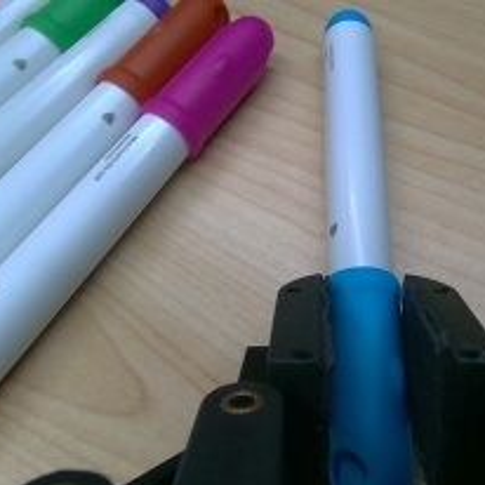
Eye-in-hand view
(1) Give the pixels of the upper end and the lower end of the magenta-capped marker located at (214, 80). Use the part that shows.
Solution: (265, 23) and (166, 136)
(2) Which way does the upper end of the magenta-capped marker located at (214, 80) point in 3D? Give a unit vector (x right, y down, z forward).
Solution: [0.53, -0.76, 0.38]
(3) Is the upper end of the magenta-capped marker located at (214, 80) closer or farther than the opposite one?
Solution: Farther
